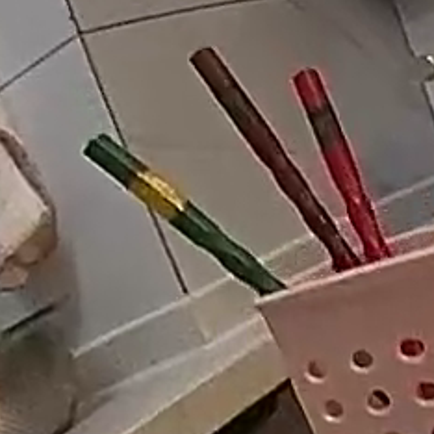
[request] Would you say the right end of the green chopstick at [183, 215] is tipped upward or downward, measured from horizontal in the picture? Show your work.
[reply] Ends: right [277, 293]; left [88, 139]
Result: downward
